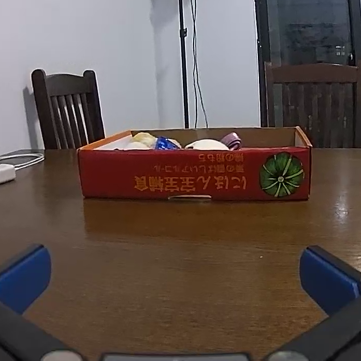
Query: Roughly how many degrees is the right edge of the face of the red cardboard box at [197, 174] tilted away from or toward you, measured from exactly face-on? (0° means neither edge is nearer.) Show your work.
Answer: Normal (right, down, forward): (-0.22, 0.30, -0.93)
Result: 11° toward me.
